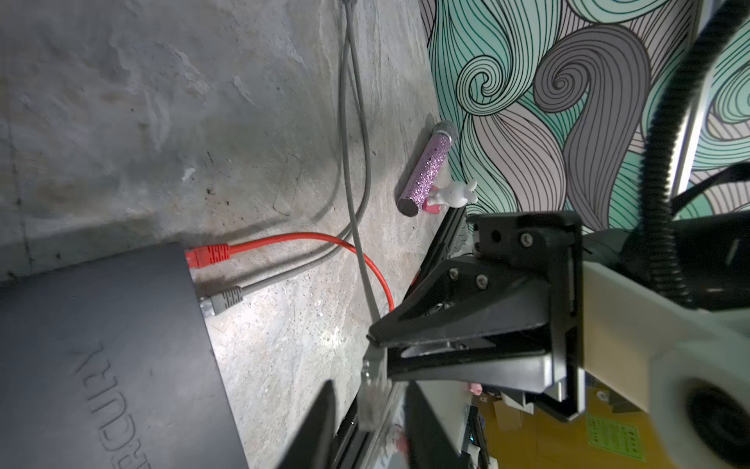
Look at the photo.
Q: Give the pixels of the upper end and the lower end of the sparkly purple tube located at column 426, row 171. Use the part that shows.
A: column 450, row 121 and column 405, row 215
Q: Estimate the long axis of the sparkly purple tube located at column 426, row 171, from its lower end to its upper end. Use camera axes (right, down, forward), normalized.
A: [0.41, -0.72, 0.56]
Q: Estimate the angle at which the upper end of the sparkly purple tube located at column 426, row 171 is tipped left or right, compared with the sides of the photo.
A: right by 26 degrees
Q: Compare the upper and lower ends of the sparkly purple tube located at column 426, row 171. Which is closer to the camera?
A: the lower end
